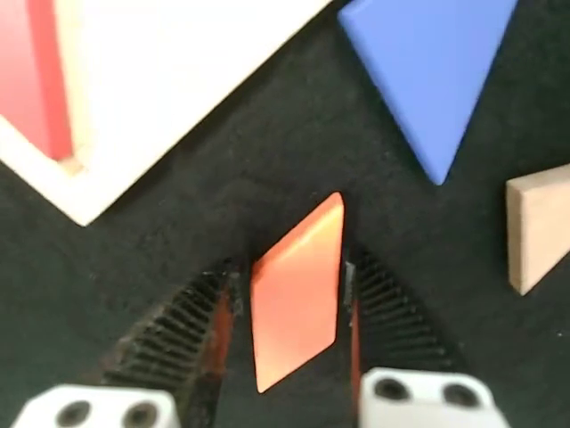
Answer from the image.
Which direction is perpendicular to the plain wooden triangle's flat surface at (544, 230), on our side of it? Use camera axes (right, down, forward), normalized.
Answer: [-0.01, 0.47, -0.88]
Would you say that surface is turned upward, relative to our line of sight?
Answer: No
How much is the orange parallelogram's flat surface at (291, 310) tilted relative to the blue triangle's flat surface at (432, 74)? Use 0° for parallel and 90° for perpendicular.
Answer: 6 deg
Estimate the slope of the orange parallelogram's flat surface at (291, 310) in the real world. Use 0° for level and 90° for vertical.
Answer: 5 deg
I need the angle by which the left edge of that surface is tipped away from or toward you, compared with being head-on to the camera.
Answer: 7 deg toward
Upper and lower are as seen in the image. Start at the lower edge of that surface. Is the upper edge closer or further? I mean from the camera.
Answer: Closer
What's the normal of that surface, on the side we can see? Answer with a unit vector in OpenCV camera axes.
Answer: [0.08, 0.51, -0.86]
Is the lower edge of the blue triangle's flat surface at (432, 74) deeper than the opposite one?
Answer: Yes
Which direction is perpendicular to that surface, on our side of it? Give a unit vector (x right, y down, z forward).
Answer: [0.00, 0.46, -0.89]
